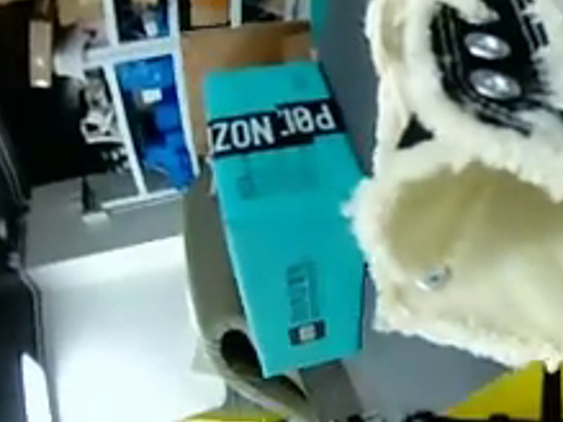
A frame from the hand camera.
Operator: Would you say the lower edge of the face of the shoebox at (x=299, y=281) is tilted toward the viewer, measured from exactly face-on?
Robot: no
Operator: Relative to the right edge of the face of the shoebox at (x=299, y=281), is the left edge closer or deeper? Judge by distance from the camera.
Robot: closer
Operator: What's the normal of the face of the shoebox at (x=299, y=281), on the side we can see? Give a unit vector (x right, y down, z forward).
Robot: x=0.22, y=0.74, z=-0.64
